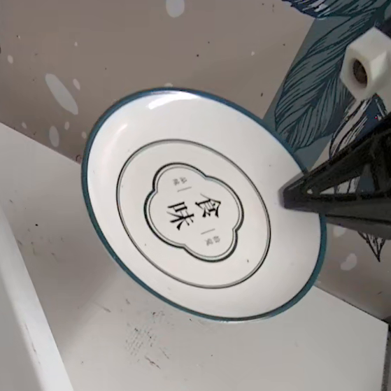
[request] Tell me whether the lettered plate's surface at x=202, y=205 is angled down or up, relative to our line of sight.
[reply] up
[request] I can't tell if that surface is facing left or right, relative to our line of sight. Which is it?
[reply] right
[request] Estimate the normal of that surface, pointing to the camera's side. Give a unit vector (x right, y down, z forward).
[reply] (0.52, -0.55, -0.66)
